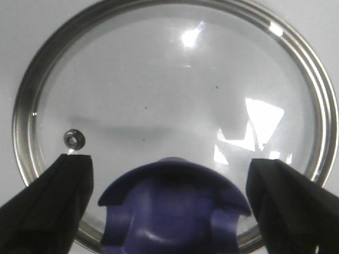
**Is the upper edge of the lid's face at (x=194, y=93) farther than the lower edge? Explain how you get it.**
Normal (right, down, forward): [-0.01, 0.43, -0.90]
Result: no

